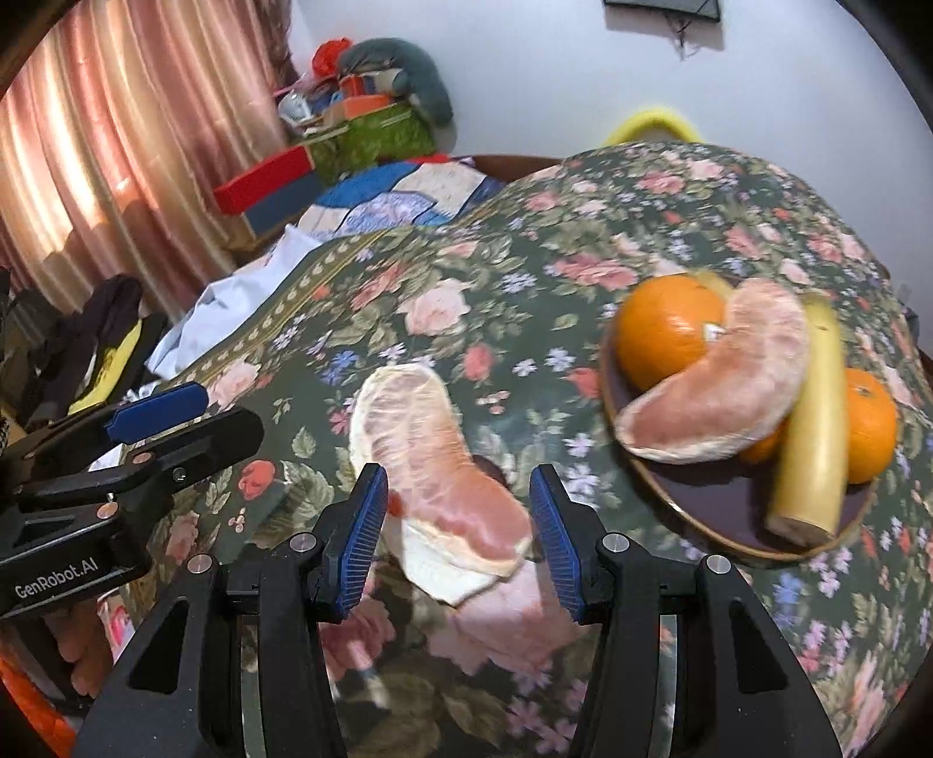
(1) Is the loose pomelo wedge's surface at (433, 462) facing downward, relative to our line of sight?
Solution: No
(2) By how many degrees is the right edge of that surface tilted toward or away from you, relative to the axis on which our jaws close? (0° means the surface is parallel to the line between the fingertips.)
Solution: 4 deg away from me
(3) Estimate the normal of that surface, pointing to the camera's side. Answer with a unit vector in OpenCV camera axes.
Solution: [0.10, -0.66, -0.74]
